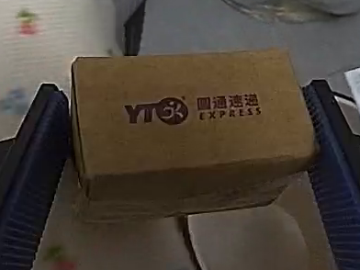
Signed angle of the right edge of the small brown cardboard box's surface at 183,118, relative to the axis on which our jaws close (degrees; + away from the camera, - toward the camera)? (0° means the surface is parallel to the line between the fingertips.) 6
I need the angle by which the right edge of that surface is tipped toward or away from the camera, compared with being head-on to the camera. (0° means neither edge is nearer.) Away from the camera by 8 degrees.
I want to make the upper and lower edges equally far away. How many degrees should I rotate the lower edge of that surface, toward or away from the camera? Turn it away from the camera by 24 degrees.
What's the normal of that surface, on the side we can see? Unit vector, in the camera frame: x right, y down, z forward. x=0.12, y=-0.38, z=-0.92
